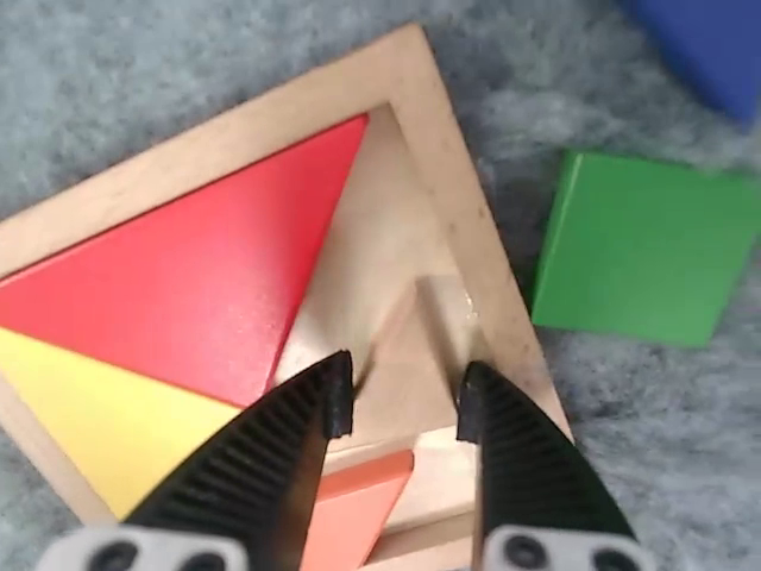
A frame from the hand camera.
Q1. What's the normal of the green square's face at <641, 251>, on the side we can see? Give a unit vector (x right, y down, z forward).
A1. [-0.11, 0.43, -0.89]

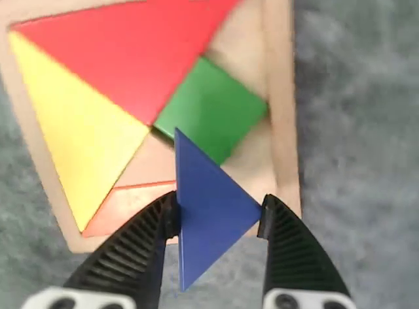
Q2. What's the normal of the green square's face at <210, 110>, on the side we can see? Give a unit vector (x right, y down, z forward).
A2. [-0.06, 0.34, -0.94]

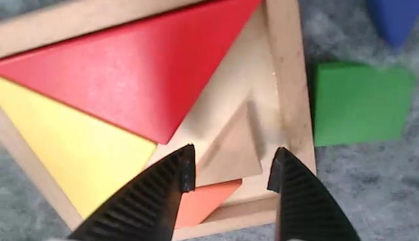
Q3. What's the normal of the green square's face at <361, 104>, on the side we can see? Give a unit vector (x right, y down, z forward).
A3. [0.05, 0.56, -0.82]

